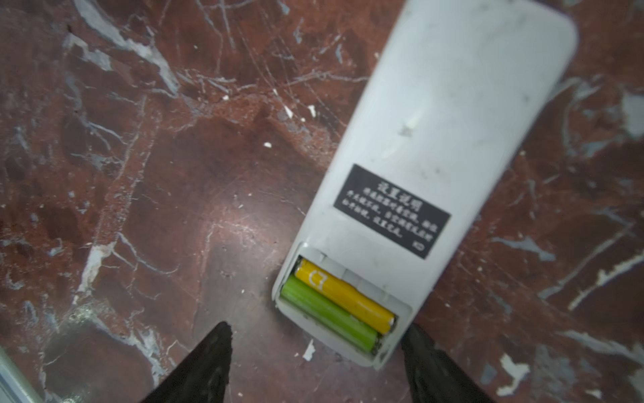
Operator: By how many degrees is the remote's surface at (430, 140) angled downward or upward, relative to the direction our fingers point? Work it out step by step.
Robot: Normal (right, down, forward): x=-0.18, y=0.03, z=-0.98
Fingers: x=-0.04, y=-0.44, z=0.89
Result: up by 24 degrees
